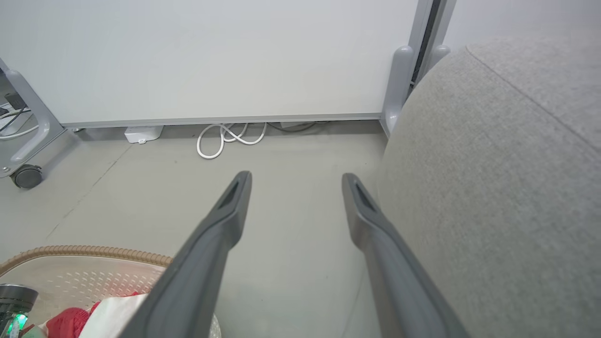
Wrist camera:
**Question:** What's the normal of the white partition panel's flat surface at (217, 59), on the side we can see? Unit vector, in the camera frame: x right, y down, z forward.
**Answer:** [-0.02, 0.71, -0.71]

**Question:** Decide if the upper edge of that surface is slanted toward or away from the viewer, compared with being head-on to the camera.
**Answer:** Toward.

